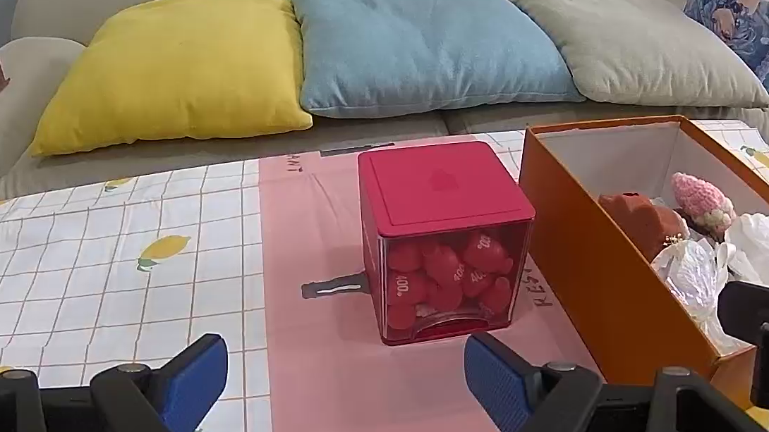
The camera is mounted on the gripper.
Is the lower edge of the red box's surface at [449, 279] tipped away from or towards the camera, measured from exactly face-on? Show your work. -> Normal (right, down, forward): [0.19, 0.53, -0.83]
Result: away
